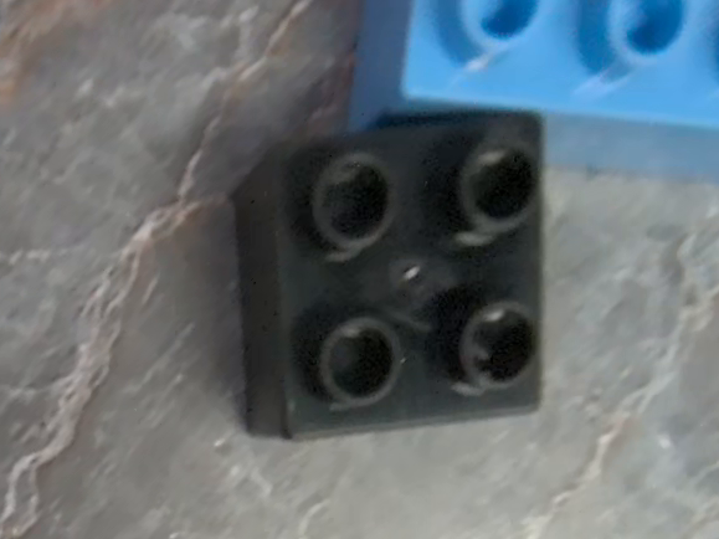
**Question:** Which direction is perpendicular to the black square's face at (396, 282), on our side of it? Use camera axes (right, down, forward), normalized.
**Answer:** [0.33, -0.12, -0.94]

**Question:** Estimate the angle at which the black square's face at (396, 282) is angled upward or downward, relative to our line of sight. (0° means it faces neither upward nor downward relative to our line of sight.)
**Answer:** 7 degrees upward

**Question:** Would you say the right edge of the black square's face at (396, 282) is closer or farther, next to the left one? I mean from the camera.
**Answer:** Farther

